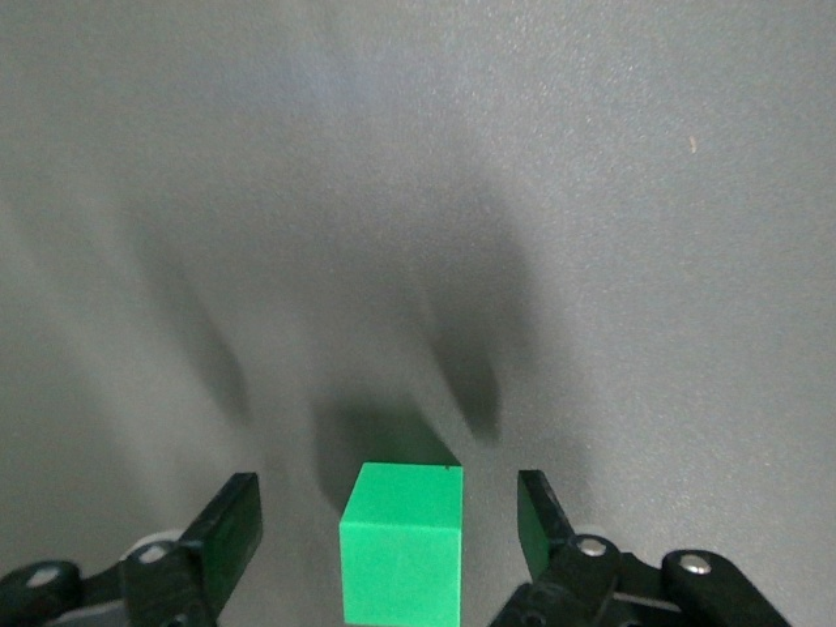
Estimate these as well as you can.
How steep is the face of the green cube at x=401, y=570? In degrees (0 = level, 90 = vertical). 4 degrees.
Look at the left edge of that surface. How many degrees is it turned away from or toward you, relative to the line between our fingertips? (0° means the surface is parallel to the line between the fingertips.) 4 degrees away from me.
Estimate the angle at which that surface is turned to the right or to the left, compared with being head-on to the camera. 8 degrees to the left.
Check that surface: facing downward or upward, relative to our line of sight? Downward.
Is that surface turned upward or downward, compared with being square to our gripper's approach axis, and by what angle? 5 degrees downward.
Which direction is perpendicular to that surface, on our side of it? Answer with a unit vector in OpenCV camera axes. (-0.09, 0.16, -0.98)
